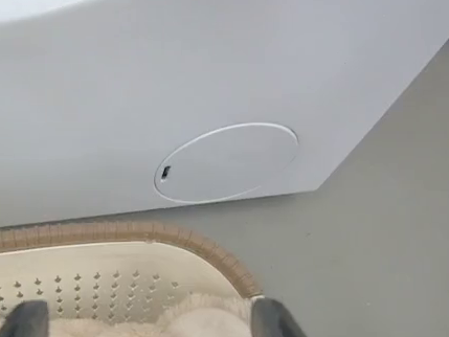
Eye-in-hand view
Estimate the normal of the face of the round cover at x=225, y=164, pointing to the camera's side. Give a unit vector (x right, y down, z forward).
(0.25, 0.85, -0.47)
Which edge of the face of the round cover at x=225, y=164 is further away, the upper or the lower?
lower
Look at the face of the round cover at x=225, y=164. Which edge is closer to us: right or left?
left
